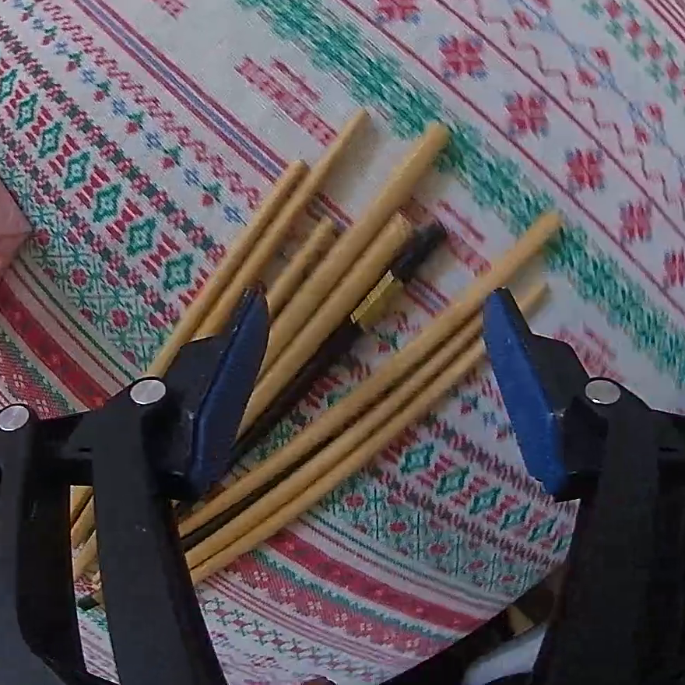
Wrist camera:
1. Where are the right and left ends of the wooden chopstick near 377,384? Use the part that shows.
558,215 and 180,530
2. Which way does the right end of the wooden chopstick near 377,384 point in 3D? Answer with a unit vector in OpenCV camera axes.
x=0.73, y=-0.65, z=-0.21
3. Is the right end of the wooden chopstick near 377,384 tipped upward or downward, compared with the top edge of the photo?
up
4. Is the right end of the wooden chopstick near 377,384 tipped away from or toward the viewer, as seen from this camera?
toward
